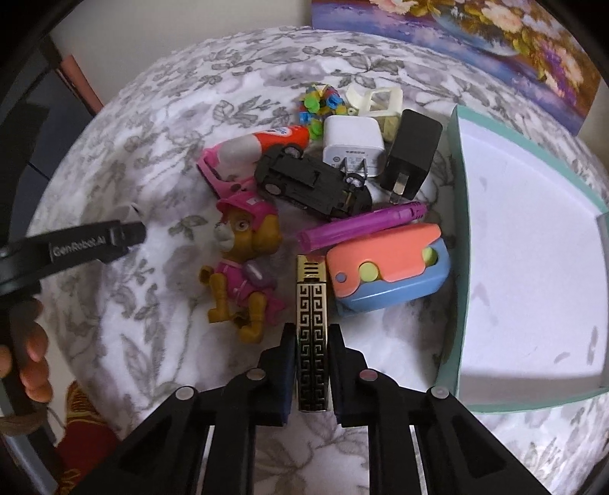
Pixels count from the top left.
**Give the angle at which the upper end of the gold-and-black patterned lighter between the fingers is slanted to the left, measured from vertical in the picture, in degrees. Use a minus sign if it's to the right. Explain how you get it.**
Ends: upper column 311, row 255; lower column 312, row 411
Result: 1

